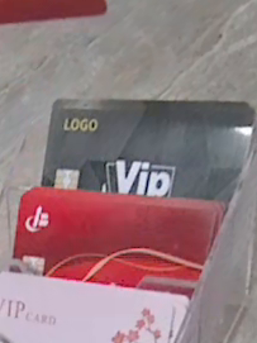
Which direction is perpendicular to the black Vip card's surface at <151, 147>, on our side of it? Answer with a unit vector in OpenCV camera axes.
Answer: [-0.35, -0.17, -0.92]
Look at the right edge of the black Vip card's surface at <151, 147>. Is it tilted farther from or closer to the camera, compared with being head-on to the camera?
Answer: Closer to the camera.
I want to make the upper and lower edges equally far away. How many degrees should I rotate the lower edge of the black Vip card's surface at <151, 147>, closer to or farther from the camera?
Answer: Turn it farther from the camera by 11 deg.
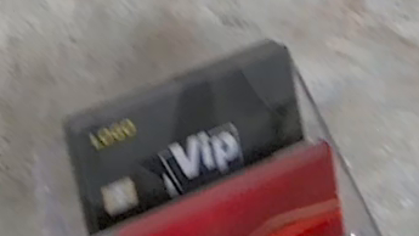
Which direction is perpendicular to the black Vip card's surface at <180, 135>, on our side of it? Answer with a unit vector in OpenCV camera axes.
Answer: [0.47, 0.20, -0.86]
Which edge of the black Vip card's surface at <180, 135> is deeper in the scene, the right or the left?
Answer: The right edge.
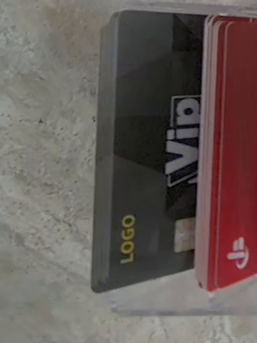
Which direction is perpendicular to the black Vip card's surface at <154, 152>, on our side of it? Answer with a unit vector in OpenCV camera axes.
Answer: [0.27, 0.23, -0.93]
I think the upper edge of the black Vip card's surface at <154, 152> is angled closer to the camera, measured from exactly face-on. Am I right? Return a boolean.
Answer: True
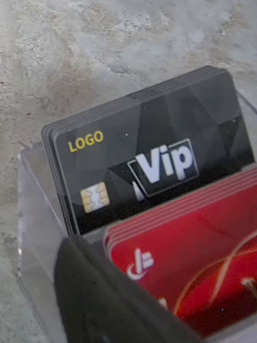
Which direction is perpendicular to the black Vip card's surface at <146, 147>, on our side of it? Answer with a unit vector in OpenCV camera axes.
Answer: [0.66, 0.17, -0.74]
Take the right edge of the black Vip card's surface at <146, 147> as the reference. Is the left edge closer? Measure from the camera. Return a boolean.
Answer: True
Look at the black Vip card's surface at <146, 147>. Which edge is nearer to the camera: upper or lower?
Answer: The upper edge.
